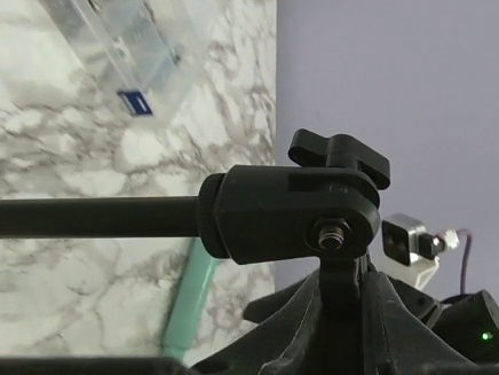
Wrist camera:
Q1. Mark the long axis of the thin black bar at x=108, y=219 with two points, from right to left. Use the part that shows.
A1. x=197, y=217 and x=0, y=221

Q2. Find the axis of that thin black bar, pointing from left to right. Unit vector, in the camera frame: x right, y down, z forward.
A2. x=0.94, y=-0.03, z=-0.34

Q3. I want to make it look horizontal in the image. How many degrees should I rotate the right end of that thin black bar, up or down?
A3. turn it 1 degree down

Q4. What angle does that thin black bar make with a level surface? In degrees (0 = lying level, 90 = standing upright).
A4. 85 degrees

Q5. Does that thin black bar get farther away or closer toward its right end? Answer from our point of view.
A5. closer

